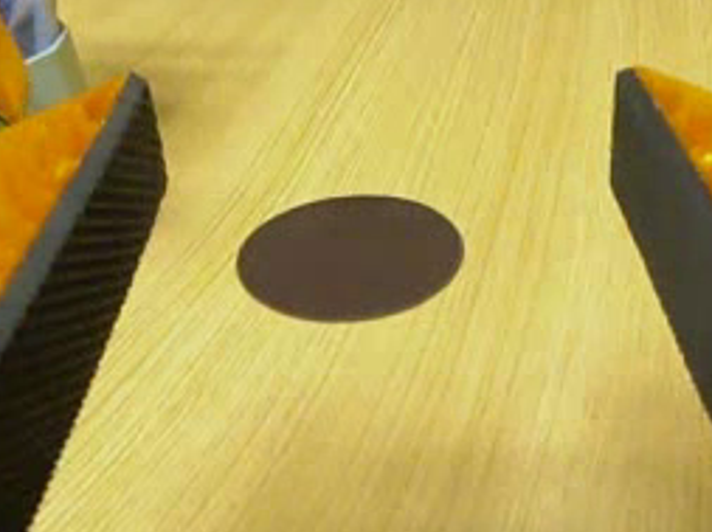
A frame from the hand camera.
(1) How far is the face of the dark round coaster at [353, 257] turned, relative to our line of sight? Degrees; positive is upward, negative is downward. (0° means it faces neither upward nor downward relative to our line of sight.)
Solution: 43
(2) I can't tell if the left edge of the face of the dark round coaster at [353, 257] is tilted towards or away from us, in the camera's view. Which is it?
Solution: Away
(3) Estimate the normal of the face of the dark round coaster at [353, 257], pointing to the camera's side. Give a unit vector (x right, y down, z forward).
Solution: [-0.14, -0.66, -0.74]
